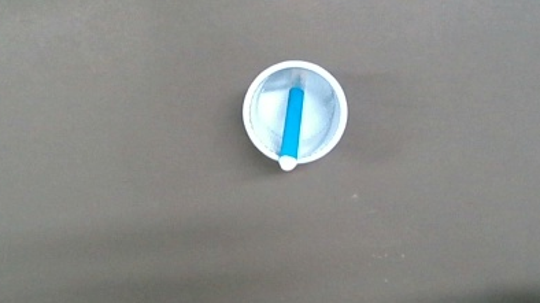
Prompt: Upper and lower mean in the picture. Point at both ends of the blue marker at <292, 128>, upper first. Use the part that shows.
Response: <297, 86> and <286, 170>

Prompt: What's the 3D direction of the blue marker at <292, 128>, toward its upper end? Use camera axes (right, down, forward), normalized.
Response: (0.12, -0.74, 0.66)

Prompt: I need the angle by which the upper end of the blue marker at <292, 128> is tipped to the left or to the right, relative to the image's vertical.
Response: right by 7 degrees

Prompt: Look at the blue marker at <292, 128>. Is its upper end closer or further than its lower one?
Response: further

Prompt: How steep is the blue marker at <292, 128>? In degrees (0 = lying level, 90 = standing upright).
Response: 52 degrees

